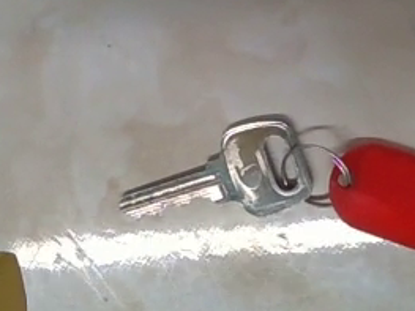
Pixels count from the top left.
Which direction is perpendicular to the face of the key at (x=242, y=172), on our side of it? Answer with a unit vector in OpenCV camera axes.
(-0.22, 0.33, -0.92)
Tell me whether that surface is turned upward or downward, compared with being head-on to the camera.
Down.
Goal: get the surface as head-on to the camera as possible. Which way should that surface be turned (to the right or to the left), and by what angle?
Turn it 11 deg right.
